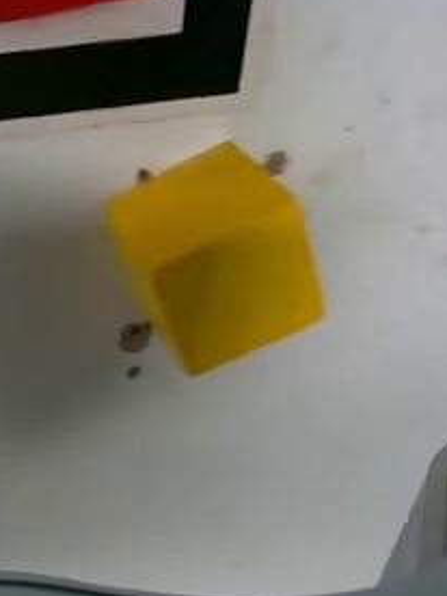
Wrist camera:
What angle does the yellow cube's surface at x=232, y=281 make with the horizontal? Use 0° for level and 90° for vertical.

6 degrees

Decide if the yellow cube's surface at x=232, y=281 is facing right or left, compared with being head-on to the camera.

right

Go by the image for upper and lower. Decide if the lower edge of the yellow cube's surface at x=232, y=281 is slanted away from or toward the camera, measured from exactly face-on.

away

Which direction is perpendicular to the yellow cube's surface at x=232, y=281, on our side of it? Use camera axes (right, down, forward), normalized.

(0.34, 0.45, -0.83)

